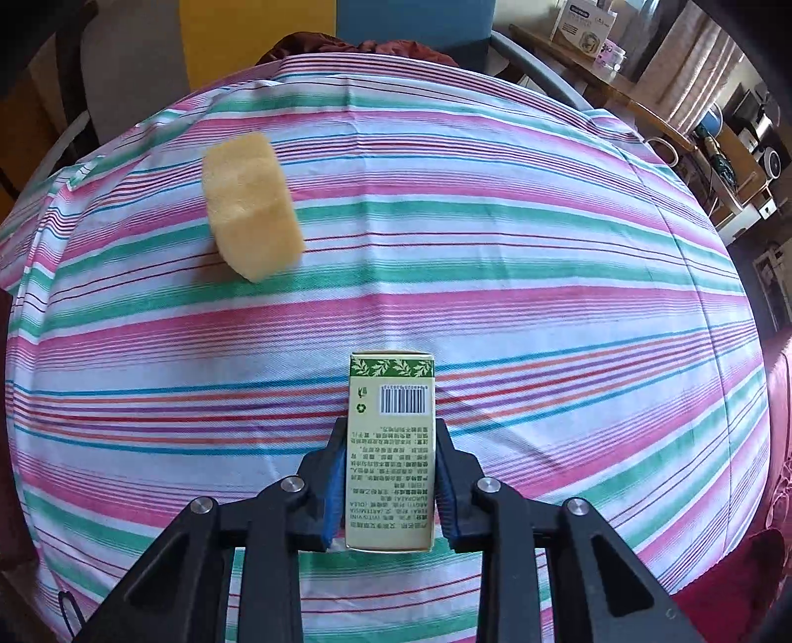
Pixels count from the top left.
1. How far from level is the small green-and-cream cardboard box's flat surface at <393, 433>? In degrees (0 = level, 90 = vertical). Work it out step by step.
Normal (right, down, forward): (0.02, -0.41, -0.91)
Up: (0.11, -0.38, -0.92)
Result: 6°
